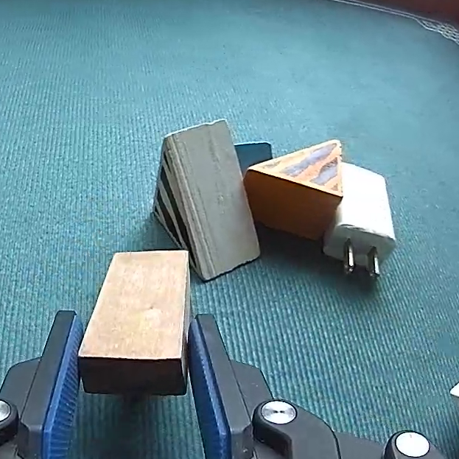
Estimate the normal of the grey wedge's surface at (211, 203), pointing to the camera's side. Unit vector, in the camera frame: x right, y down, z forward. [0.56, 0.05, -0.83]
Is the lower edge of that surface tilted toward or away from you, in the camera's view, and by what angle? 0 degrees.
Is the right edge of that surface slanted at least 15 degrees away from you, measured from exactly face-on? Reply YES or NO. YES
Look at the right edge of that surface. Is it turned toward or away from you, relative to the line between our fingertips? Away.
